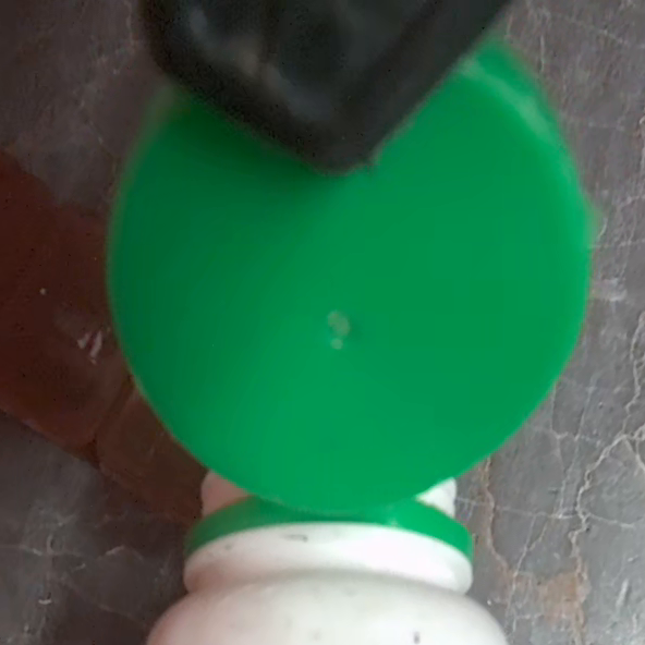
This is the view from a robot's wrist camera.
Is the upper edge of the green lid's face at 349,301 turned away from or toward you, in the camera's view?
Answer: toward me
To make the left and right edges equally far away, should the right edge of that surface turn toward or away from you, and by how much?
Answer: turn it away from me by 1 degree
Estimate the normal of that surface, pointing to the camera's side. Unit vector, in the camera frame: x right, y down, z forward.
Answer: x=-0.04, y=0.45, z=-0.89
